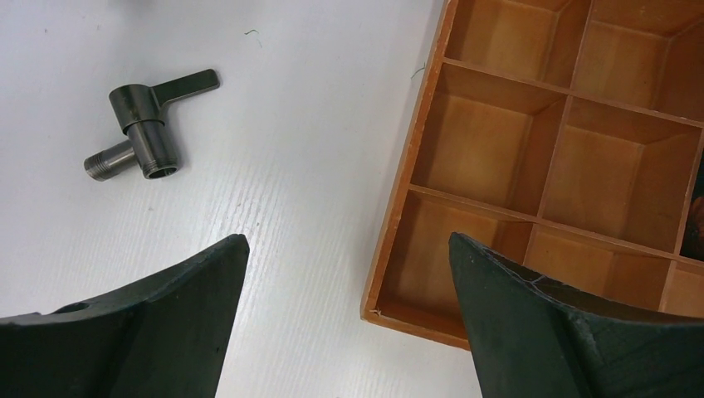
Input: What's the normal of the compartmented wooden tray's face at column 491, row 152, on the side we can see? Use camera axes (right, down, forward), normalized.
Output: [-0.03, -0.07, -1.00]
